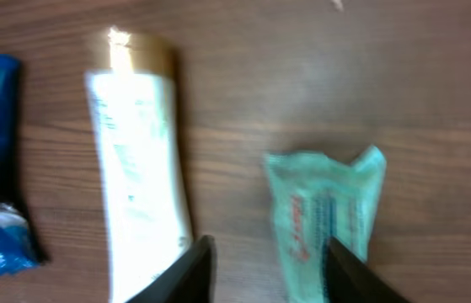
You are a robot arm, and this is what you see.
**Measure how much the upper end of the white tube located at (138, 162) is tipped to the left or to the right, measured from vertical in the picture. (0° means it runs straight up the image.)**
8° left

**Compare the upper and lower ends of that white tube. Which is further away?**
lower

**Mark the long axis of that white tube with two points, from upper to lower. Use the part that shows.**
(120, 29) and (156, 293)

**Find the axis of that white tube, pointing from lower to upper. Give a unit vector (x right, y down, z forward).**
x=-0.06, y=-0.98, z=-0.21

